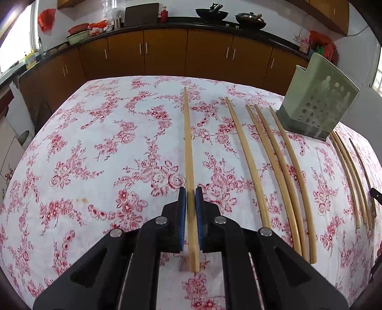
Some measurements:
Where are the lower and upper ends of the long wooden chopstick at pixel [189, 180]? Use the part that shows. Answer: [194, 272] and [185, 86]
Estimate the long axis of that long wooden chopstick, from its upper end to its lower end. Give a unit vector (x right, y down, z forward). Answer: x=0.05, y=0.78, z=-0.63
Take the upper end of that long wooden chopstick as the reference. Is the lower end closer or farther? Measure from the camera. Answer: Closer.
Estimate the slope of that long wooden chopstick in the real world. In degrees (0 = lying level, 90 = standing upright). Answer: 1°.
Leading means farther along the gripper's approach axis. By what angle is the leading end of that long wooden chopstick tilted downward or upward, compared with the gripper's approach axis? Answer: Upward by 36°.
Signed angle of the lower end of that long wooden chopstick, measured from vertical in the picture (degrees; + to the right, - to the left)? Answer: 3
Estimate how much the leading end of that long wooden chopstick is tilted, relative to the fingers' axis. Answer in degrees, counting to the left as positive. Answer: 3
